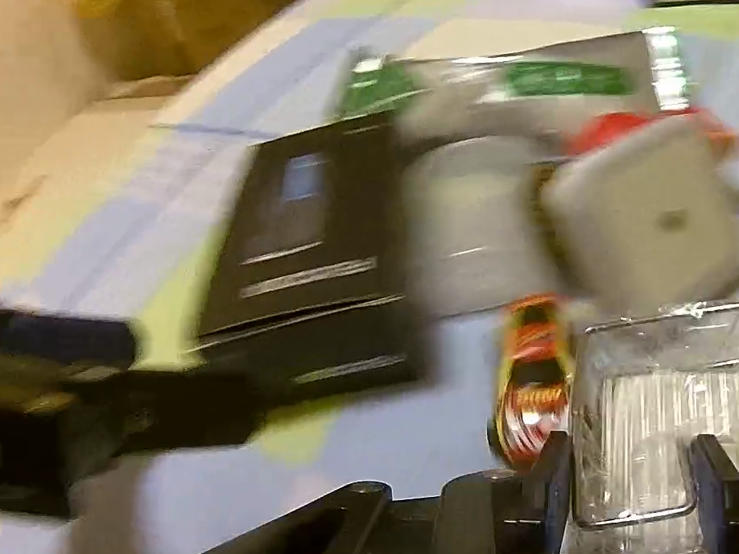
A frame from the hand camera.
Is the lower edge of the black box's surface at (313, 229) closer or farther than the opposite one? closer
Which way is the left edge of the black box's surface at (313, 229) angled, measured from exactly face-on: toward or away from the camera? away from the camera
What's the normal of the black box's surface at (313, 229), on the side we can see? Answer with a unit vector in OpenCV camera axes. [-0.29, -0.70, -0.65]
